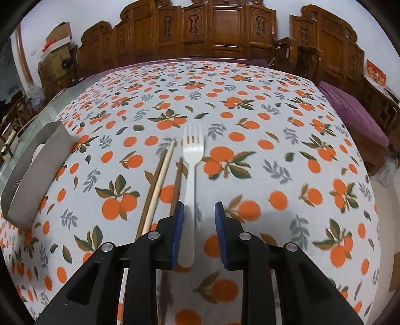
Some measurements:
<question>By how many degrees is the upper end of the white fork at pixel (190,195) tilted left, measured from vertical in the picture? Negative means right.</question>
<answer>-3</answer>
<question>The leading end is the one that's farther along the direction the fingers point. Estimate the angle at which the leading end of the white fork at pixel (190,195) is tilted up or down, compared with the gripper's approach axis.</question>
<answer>Up by 39°</answer>
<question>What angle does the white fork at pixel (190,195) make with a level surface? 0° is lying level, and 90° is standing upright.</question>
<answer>0°</answer>
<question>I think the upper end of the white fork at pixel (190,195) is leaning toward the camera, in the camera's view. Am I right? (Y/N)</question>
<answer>N</answer>
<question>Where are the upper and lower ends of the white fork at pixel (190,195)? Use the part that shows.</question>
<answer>(194,123) and (186,267)</answer>
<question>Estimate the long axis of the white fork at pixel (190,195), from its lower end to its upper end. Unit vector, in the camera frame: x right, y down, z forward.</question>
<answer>(0.02, -0.78, 0.63)</answer>
